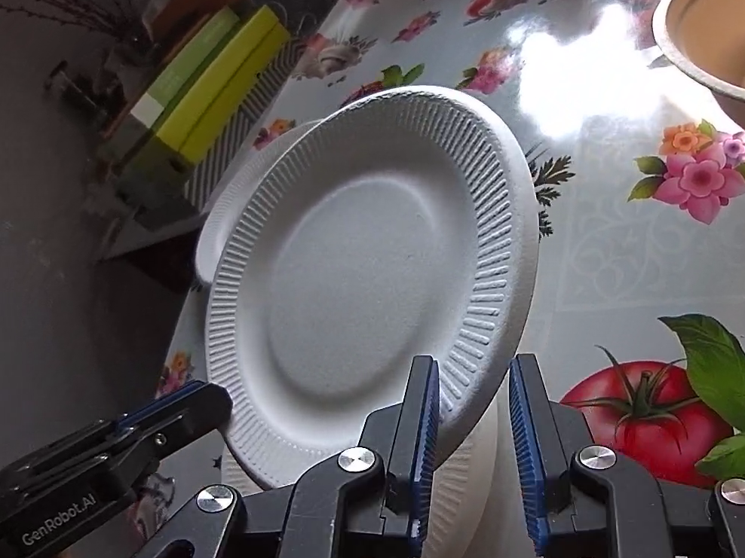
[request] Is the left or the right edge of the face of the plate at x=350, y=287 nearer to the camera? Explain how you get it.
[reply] Normal (right, down, forward): x=-0.64, y=-0.35, z=-0.68
Result: right
